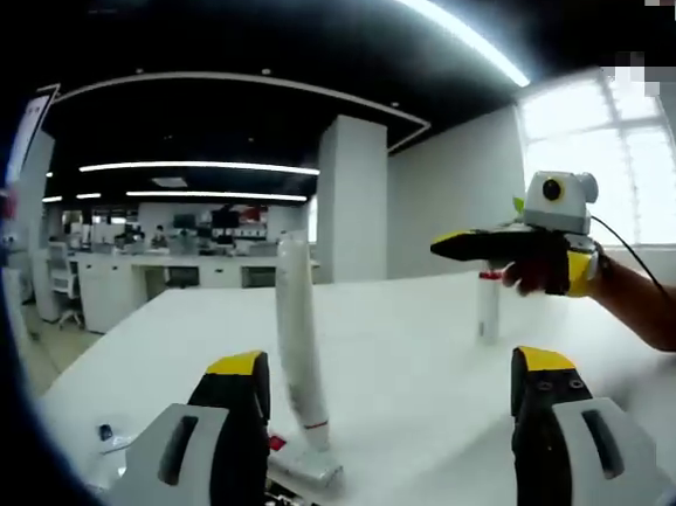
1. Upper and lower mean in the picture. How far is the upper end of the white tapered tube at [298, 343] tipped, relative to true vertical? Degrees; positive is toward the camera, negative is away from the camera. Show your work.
Ends: upper [292, 233]; lower [318, 451]
Axis, lower to upper (right, down, forward): x=-0.01, y=-1.00, z=-0.03
Up: x=0.00, y=-1.00, z=-0.04
Result: 0
